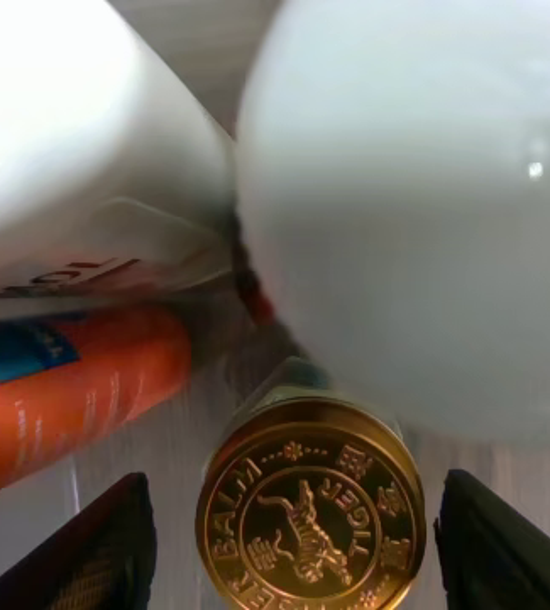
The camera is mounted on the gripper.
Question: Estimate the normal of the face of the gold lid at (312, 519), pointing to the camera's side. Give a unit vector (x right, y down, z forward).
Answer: [-0.12, 0.07, -0.99]

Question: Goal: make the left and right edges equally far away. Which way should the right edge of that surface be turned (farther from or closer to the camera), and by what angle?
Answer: turn it 3 deg farther from the camera

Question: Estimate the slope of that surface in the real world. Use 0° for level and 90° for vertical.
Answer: 2 deg

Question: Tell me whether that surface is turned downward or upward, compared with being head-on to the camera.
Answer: downward

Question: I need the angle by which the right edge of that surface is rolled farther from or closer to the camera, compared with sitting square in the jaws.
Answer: 4 deg closer to the camera

